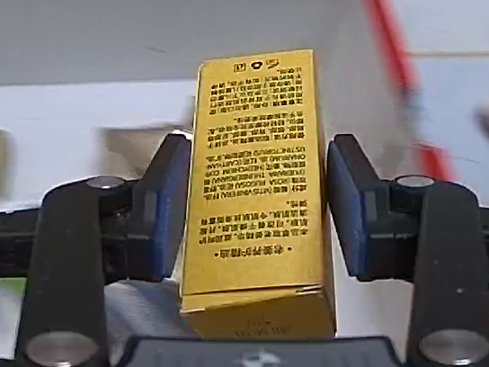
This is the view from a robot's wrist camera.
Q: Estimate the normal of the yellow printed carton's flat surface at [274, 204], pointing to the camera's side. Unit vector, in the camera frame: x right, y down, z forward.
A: (-0.26, -0.61, -0.75)
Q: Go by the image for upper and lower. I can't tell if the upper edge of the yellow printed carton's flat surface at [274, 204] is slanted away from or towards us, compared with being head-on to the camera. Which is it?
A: away from us
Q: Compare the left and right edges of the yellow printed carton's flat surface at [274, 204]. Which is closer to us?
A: the right edge
